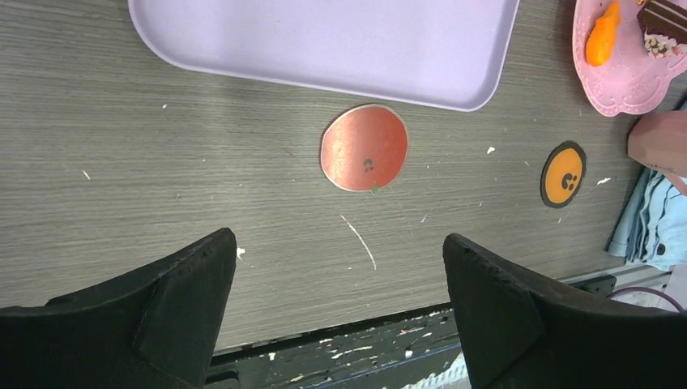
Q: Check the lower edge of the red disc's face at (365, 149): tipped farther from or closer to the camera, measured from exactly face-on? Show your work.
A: Normal (right, down, forward): [0.41, 0.31, -0.86]
Result: Farther.
